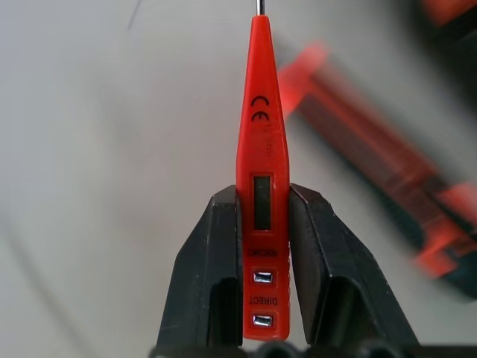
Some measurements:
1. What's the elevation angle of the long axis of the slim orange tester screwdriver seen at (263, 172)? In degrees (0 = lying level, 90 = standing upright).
10 degrees.
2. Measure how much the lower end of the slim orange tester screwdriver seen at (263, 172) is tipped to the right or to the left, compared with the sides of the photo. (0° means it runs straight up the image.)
To the right by 2 degrees.
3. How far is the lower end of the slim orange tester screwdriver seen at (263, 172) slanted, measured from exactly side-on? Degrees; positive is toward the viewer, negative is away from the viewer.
-2
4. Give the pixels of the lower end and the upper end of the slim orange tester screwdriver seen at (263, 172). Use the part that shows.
(267, 339) and (258, 0)
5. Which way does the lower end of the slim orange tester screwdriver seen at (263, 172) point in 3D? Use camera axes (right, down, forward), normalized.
(0.03, 1.00, 0.05)
